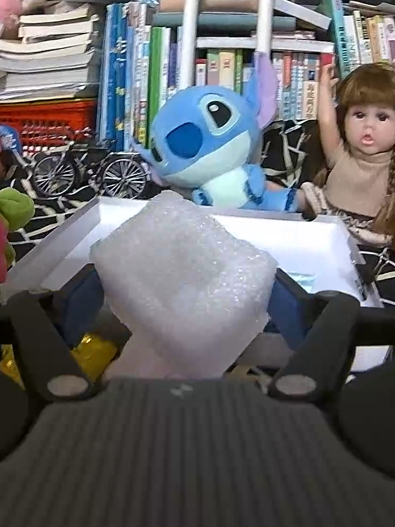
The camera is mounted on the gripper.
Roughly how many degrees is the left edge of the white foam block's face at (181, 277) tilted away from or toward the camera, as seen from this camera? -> away by 8 deg
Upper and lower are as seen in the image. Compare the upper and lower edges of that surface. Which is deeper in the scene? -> upper
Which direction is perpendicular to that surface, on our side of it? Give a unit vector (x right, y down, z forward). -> (-0.10, -0.34, -0.94)
